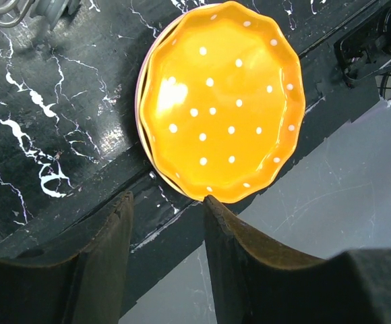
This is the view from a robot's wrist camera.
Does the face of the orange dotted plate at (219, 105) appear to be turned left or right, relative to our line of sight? right
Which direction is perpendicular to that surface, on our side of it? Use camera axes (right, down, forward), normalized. x=0.48, y=0.17, z=-0.86
